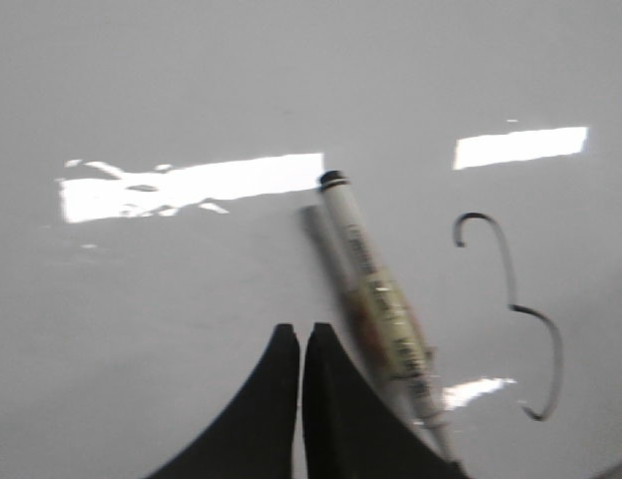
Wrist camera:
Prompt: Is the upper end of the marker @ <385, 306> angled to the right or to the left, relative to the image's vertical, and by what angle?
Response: 23 degrees left

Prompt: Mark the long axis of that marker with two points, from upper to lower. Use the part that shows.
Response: <327, 172> and <452, 461>

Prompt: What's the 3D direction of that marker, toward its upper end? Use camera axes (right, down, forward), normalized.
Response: [-0.36, -0.90, 0.25]

